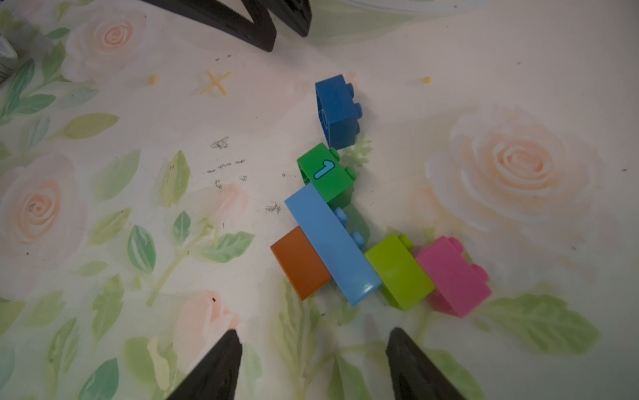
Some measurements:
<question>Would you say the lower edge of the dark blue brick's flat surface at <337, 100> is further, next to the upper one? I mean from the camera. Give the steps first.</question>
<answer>Normal (right, down, forward): [-0.11, -0.36, -0.93]
Result: No</answer>
